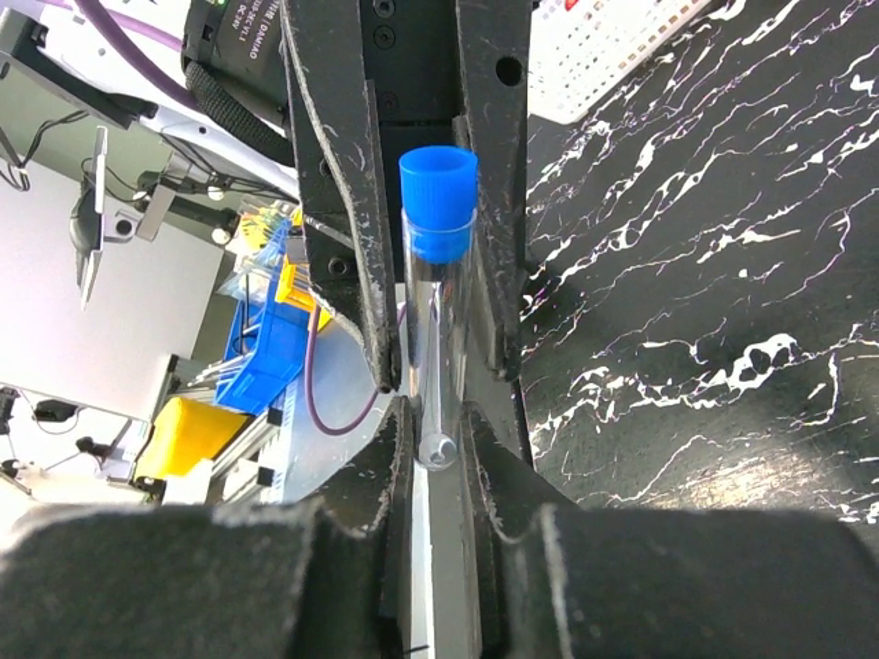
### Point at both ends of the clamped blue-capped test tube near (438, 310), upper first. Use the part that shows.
(441, 146) and (434, 470)

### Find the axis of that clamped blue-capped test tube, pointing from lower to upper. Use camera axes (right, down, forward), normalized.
[0.02, -0.79, -0.61]

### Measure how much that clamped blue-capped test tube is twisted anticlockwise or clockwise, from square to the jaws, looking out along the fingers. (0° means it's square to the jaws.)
2 deg clockwise

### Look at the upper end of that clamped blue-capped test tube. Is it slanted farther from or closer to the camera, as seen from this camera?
closer

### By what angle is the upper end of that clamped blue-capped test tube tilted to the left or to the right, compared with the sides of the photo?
1 deg right

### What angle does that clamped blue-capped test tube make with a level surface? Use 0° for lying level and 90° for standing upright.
37 deg

